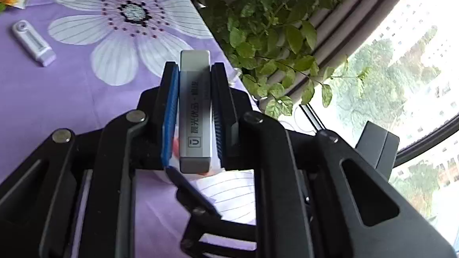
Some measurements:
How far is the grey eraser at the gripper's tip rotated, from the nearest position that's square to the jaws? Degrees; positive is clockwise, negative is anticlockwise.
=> 0
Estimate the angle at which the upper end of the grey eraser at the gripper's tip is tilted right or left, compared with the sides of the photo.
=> 0°
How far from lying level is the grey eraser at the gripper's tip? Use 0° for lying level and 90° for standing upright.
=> 18°
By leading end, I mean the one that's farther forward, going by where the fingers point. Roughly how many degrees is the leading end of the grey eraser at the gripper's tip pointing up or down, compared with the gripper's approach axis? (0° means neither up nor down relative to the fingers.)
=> up by 47°
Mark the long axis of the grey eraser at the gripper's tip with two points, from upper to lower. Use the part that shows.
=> (194, 50) and (195, 173)
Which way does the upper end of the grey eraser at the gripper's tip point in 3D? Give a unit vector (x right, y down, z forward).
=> (-0.04, -1.00, -0.01)
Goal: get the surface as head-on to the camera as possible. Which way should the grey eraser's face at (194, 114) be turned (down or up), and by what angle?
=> turn it down by 3°
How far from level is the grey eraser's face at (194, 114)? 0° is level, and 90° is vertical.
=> 26°
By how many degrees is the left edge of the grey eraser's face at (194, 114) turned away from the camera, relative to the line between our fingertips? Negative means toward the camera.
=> 0
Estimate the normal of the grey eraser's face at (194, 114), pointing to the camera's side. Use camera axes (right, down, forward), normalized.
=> (0.14, 0.01, -0.99)
